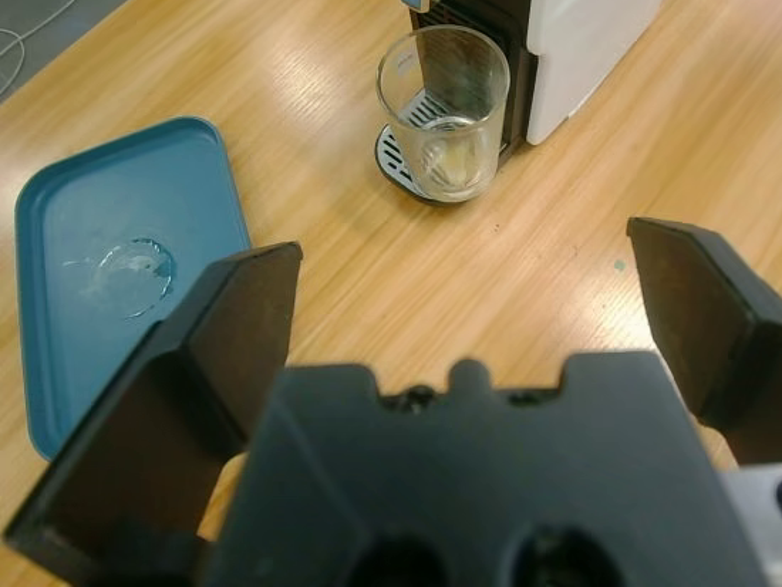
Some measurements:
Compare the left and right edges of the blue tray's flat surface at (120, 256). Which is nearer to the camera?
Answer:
right
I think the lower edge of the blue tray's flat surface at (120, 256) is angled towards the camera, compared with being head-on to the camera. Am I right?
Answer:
yep
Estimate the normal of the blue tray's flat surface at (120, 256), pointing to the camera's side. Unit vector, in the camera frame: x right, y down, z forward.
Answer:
[-0.19, -0.26, -0.95]
